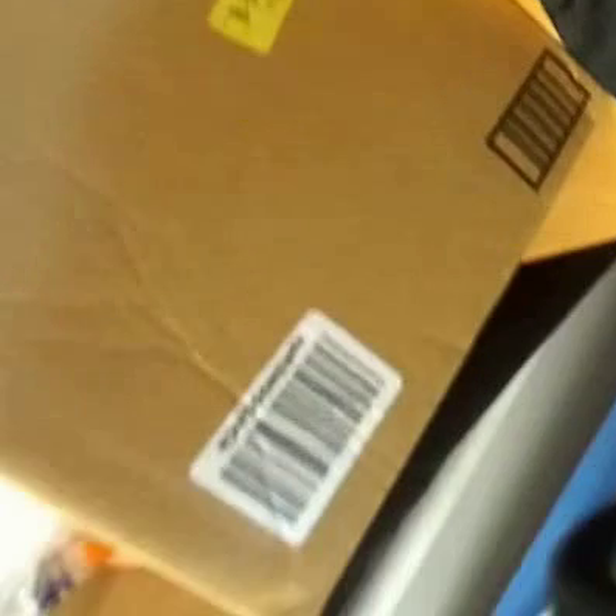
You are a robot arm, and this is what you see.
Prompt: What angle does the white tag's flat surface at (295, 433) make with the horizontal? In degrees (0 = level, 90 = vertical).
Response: 89°

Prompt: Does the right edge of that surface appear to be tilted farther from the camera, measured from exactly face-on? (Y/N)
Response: Y

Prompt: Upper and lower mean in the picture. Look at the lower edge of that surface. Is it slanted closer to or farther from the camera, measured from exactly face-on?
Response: closer to the camera

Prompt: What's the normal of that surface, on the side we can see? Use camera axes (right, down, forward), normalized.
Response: (0.54, -0.21, -0.81)

